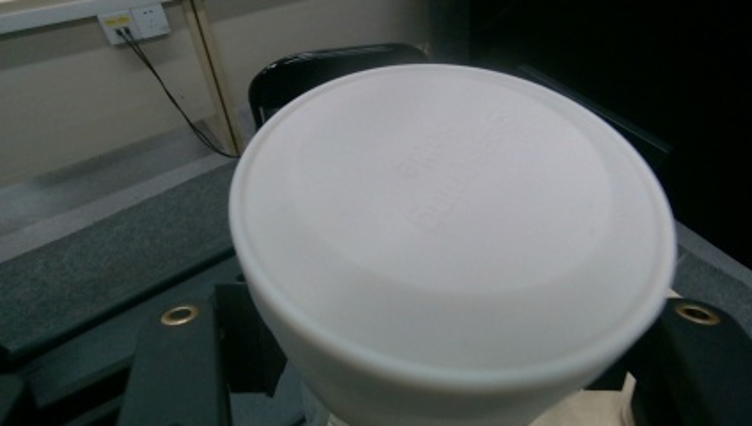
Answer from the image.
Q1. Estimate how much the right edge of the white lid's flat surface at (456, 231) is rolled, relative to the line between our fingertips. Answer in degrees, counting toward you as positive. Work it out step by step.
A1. Normal (right, down, forward): x=0.01, y=-0.59, z=-0.81
Line between the fingertips: x=1.00, y=0.00, z=0.00
Result: -1

